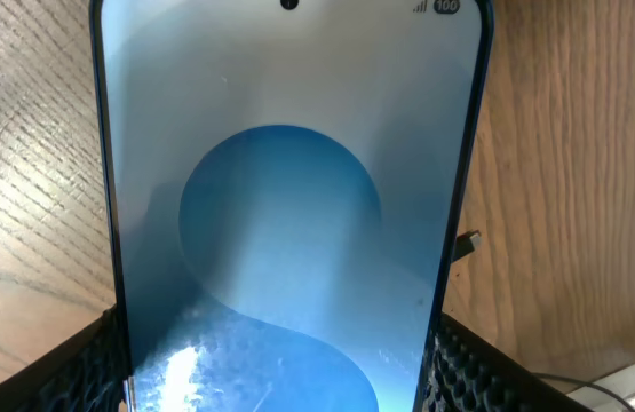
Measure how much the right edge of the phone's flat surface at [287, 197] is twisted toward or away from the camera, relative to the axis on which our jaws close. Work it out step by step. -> Normal (right, down, forward): [0.08, 0.29, -0.95]
Line between the fingertips: [0.99, 0.01, 0.10]
Result: toward by 1 degree
